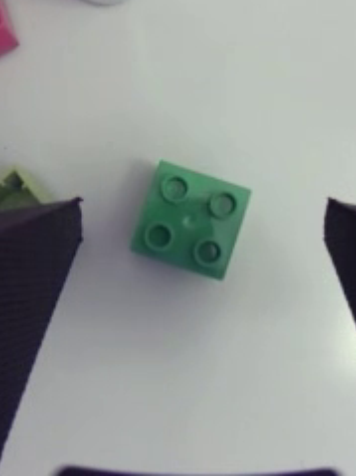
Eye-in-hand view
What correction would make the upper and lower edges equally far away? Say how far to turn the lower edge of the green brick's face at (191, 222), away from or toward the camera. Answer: Turn it 1 deg toward the camera.
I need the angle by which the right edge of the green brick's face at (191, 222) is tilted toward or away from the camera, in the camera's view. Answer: 2 deg toward.
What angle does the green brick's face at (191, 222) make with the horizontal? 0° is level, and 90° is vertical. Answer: 5 deg.
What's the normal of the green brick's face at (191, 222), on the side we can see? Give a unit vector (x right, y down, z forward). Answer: [-0.06, 0.06, -1.00]
